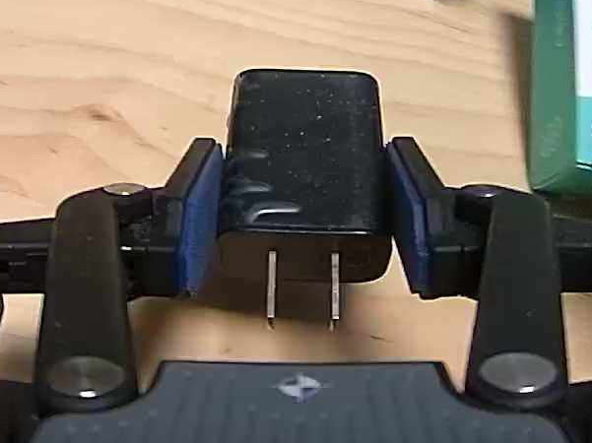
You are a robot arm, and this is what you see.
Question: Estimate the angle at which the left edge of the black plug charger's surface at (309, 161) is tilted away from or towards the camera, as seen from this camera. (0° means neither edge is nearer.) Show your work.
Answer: Normal (right, down, forward): (-0.03, -0.57, -0.82)
Result: 1 deg away from the camera.

